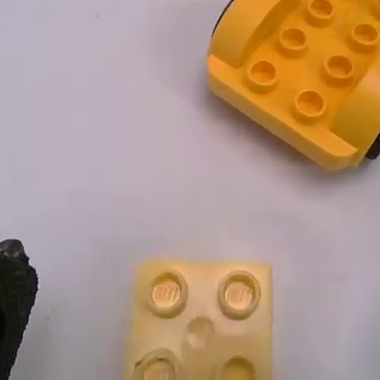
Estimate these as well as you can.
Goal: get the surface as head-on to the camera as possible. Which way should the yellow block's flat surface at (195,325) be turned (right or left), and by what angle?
Turn it right by 2 degrees

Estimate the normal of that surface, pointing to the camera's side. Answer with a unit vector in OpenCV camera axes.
[-0.05, -0.37, -0.93]

